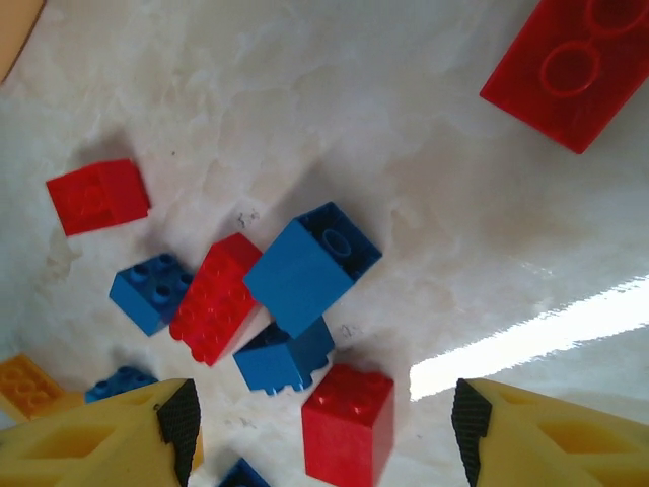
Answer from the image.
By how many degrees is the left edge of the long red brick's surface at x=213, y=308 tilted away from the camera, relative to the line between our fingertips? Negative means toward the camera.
23

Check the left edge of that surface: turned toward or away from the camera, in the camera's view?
away from the camera

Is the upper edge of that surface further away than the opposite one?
no

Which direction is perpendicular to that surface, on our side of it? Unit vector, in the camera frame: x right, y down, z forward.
[-0.38, 0.32, -0.87]

